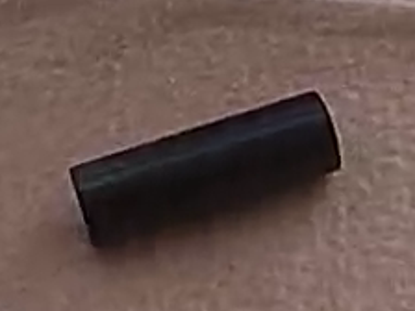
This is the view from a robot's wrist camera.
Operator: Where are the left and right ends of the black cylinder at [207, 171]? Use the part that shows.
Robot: [79, 211] and [333, 130]
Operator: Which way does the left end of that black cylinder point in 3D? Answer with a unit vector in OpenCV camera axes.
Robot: x=-0.94, y=0.30, z=-0.13
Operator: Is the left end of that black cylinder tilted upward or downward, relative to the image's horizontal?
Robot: Down.
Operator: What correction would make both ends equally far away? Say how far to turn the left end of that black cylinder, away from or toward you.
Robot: Turn it away from me by 7°.
